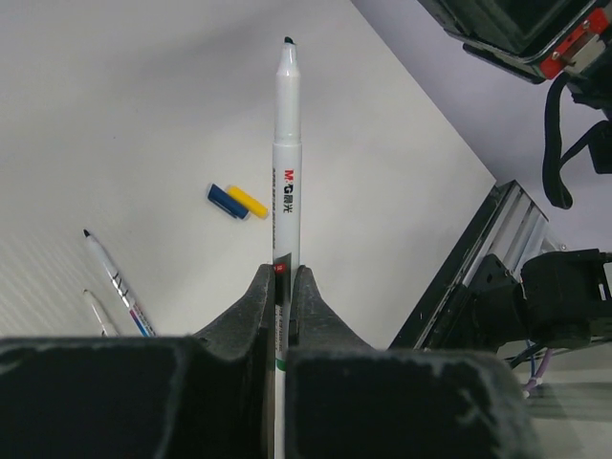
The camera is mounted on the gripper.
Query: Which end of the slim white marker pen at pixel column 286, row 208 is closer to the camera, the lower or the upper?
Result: upper
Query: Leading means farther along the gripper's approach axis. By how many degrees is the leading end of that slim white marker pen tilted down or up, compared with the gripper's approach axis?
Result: 58 degrees up
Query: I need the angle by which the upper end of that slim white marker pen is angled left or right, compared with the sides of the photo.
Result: 1 degree right
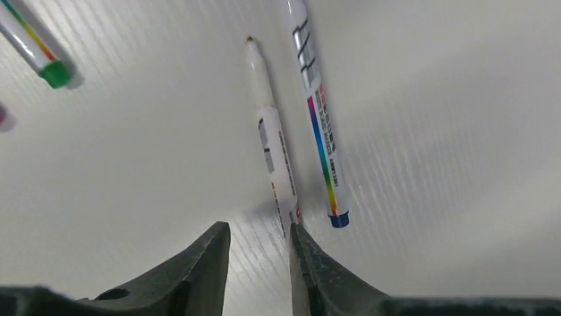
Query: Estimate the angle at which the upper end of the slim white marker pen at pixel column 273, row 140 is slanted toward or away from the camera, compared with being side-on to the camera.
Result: 7 degrees toward
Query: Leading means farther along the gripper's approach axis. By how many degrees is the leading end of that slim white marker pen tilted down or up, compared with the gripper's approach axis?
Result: 54 degrees up
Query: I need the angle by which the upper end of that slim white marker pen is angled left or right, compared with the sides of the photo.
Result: 13 degrees left
